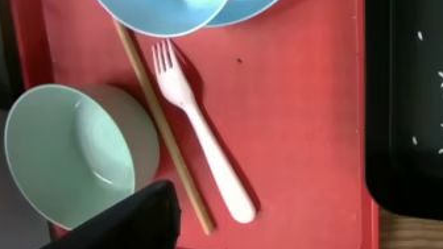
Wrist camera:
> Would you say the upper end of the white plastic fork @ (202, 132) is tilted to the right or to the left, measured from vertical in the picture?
To the left.
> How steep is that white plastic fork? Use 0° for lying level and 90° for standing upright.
1 degree.
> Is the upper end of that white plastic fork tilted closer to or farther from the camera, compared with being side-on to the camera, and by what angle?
Closer to the camera by 8 degrees.
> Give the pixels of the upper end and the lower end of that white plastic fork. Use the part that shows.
(155, 44) and (249, 221)
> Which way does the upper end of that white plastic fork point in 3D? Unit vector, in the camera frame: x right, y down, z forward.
(-0.46, -0.88, -0.14)
